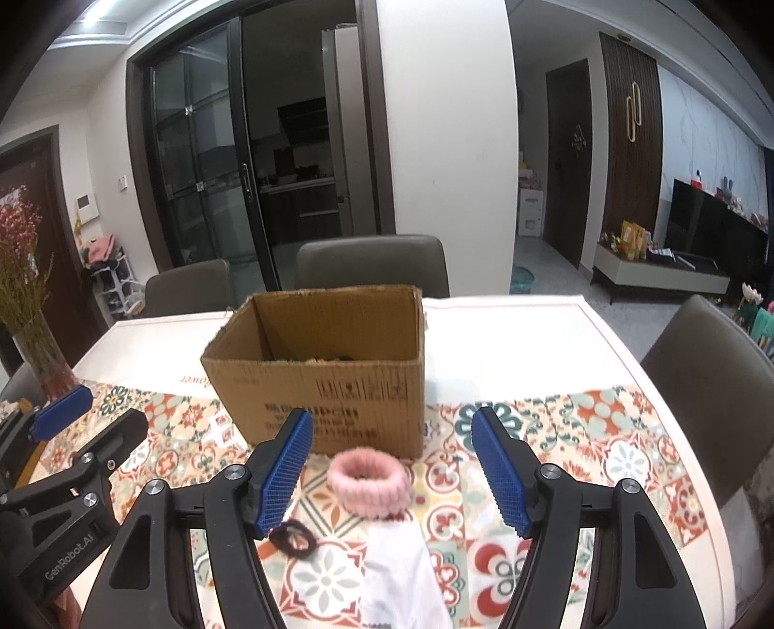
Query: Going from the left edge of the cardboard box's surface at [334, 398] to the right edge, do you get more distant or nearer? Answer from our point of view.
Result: Nearer
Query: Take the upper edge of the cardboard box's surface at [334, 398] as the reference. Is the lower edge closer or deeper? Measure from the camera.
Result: Deeper
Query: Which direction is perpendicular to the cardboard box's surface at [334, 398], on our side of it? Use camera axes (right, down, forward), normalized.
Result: x=-0.09, y=0.53, z=-0.85
